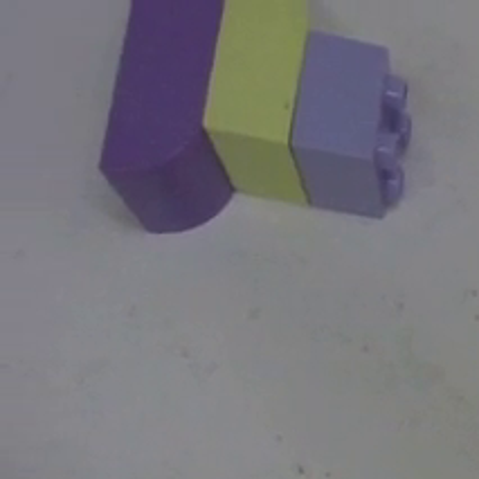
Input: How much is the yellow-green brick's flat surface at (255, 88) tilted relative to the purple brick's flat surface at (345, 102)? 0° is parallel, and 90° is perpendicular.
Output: 0°
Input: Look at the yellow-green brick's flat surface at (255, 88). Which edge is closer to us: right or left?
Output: the right edge
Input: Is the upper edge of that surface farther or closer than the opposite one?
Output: farther
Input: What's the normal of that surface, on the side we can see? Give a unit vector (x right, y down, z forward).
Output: x=-0.18, y=-0.41, z=-0.89
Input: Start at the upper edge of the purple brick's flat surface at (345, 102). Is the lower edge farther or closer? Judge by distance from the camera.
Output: closer
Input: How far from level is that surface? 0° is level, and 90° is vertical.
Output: 1°
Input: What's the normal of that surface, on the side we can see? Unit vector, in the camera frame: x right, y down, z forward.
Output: x=-0.19, y=-0.41, z=-0.89
